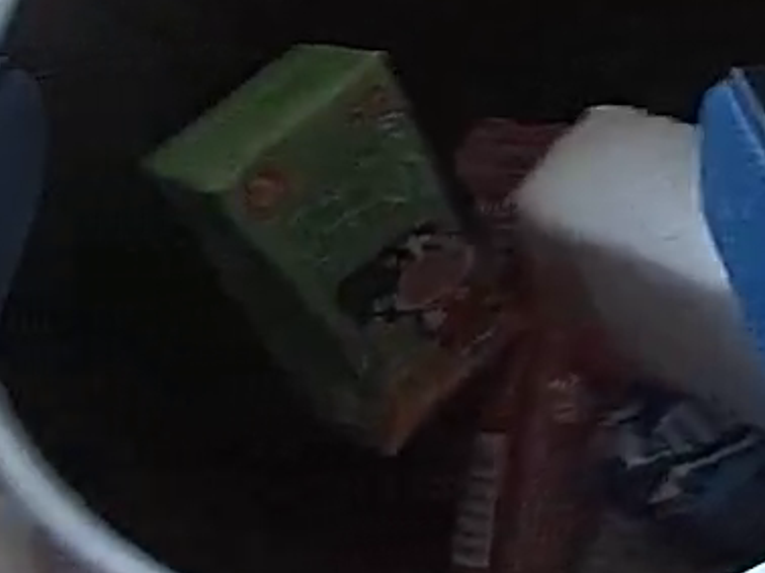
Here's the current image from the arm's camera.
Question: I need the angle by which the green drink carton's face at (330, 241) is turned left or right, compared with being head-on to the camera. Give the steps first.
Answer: Normal (right, down, forward): [0.57, 0.32, -0.75]
Result: Right by 34°

